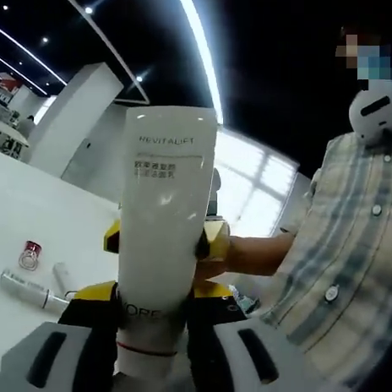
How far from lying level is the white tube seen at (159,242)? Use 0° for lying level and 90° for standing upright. 64 degrees
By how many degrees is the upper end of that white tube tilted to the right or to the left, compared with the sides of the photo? right by 7 degrees
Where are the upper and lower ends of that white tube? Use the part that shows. (172,104) and (140,377)
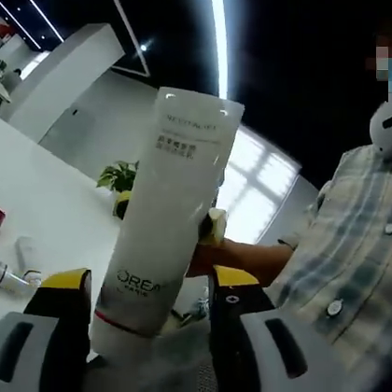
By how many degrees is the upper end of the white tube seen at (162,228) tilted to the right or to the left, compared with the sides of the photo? right by 19 degrees
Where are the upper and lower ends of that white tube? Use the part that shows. (204,92) and (110,359)
